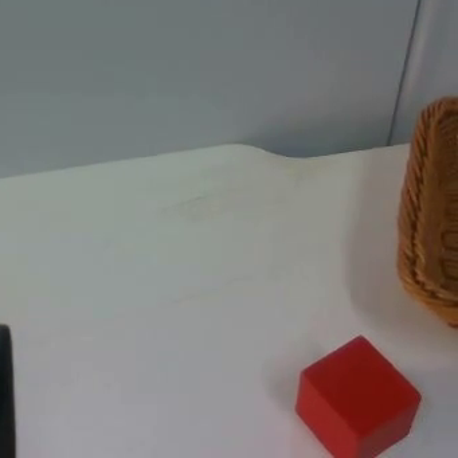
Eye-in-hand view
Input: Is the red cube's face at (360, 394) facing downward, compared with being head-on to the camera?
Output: nope
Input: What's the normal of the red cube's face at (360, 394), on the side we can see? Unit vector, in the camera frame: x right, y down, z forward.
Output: [0.03, -0.66, -0.75]
